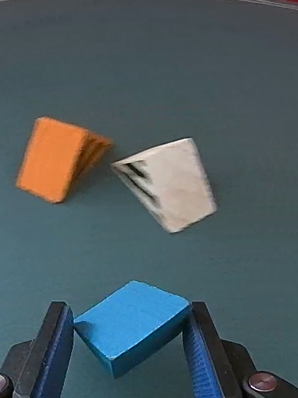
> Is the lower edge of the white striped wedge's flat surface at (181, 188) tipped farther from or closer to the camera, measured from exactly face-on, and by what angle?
1° closer
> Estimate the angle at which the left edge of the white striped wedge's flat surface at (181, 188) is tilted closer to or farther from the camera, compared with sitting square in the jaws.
21° closer
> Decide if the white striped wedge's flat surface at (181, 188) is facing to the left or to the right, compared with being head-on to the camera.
right
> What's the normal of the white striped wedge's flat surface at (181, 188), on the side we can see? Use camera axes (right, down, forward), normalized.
[0.42, 0.00, -0.91]
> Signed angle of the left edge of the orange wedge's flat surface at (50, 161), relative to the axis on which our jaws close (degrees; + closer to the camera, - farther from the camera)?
-19
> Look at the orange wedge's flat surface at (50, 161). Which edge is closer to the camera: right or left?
right
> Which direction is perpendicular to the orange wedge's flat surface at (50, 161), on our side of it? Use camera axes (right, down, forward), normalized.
[-0.27, -0.01, -0.96]
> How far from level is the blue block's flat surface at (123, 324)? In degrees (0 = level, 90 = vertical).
28°
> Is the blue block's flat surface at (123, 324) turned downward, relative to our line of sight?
no
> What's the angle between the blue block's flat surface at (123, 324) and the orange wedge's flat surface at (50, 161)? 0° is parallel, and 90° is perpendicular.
63°
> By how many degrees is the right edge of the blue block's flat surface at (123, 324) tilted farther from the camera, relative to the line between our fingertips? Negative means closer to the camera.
-14
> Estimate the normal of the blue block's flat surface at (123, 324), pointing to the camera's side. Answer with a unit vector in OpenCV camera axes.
[-0.21, -0.89, -0.41]
